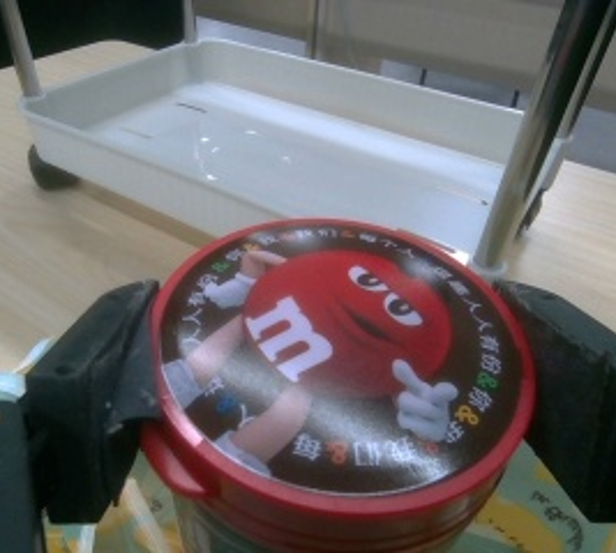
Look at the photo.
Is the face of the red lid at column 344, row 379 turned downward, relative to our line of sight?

no

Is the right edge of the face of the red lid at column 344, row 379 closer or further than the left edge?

further

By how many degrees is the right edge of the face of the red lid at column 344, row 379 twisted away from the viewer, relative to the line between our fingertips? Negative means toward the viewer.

3

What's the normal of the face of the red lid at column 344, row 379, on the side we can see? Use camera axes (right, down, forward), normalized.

x=0.10, y=-0.74, z=-0.67

